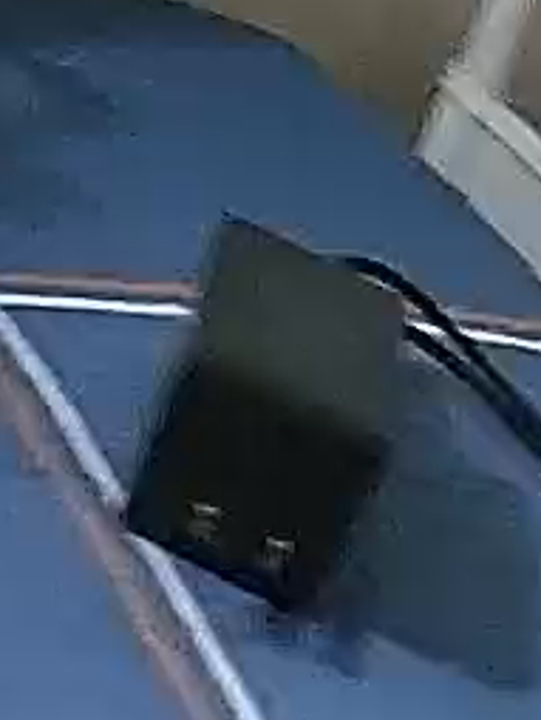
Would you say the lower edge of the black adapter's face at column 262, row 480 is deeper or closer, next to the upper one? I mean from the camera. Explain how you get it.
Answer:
Normal (right, down, forward): (-0.07, 0.41, -0.91)
Result: deeper
